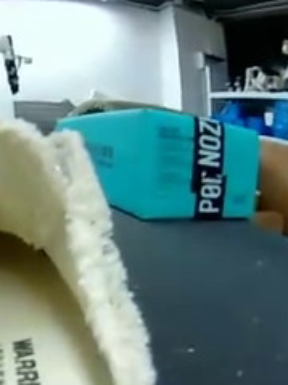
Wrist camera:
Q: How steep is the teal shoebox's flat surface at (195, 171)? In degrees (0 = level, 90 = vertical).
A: 89 degrees
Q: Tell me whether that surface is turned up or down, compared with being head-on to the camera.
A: down
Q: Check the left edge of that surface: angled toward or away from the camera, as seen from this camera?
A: toward the camera
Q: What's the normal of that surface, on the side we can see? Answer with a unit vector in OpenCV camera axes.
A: x=0.52, y=0.17, z=-0.84
